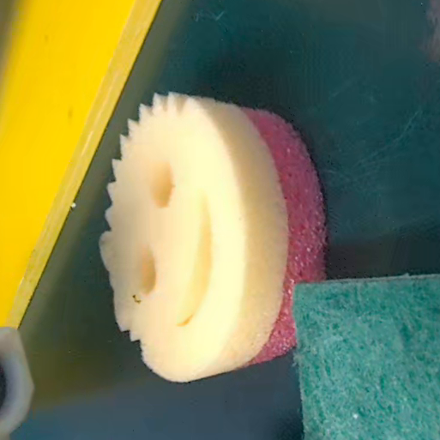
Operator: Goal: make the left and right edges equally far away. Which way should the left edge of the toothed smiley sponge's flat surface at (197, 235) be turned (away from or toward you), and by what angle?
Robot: Turn it 56° toward me
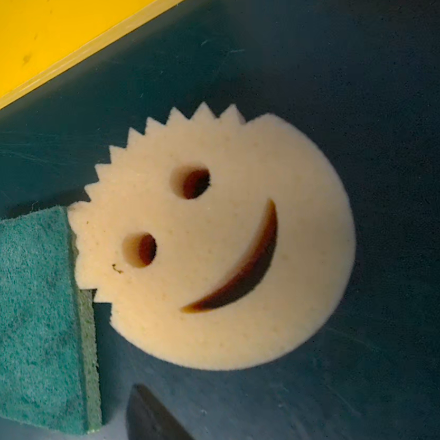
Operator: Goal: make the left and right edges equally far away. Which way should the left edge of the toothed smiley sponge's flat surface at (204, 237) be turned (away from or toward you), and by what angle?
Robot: Turn it 13° toward me
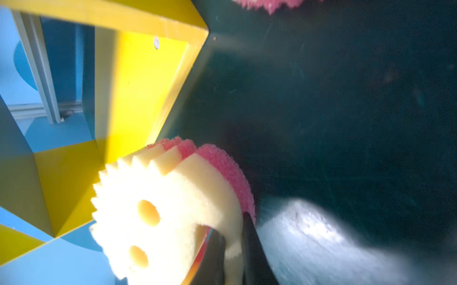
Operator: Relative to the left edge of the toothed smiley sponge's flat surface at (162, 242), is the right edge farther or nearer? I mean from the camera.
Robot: Nearer
